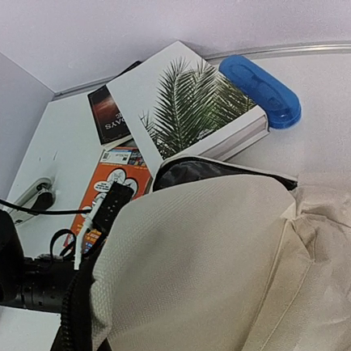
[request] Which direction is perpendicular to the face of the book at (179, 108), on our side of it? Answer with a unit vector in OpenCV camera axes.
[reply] (-0.31, -0.53, -0.79)
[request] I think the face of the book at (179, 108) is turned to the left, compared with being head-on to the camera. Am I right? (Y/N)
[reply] Y
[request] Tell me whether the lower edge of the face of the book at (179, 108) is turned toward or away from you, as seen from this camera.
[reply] toward me
